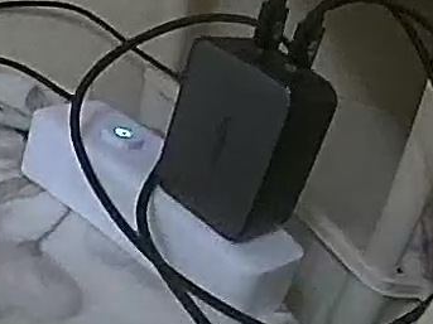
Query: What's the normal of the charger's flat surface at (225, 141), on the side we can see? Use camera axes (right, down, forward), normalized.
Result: (-0.50, 0.20, -0.84)
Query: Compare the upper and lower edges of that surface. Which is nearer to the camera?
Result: the upper edge
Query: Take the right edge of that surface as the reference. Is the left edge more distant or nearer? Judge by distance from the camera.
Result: more distant
